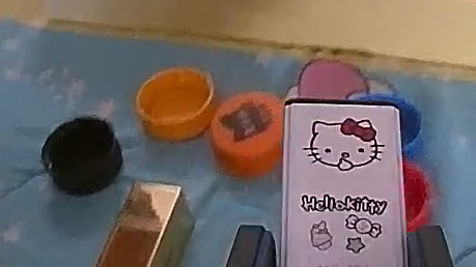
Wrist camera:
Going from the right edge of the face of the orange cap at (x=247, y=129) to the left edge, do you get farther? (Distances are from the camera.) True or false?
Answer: true
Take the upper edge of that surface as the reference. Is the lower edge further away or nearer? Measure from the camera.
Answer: nearer
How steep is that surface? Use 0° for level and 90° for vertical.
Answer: 5°
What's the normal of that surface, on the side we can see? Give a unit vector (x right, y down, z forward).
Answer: (-0.18, -0.62, -0.77)
